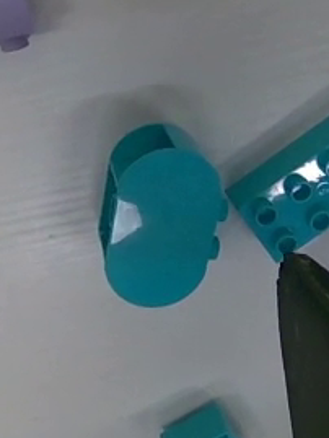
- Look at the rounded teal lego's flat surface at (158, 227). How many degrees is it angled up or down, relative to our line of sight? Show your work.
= Normal (right, down, forward): (0.16, 0.40, -0.90)
Result: Down by 25°.
